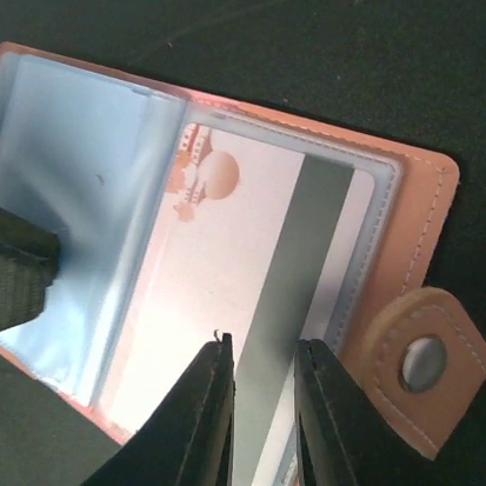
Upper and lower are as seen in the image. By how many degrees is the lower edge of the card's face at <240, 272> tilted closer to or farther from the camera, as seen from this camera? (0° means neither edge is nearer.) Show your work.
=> Normal (right, down, forward): [-0.43, 0.00, -0.90]
Result: farther from the camera by 4°
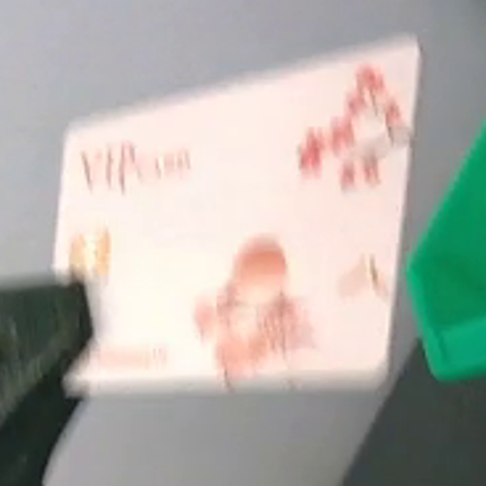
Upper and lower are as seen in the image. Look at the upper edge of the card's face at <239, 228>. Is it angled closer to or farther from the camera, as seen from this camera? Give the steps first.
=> Normal (right, down, forward): [-0.63, -0.29, -0.72]
Result: farther from the camera
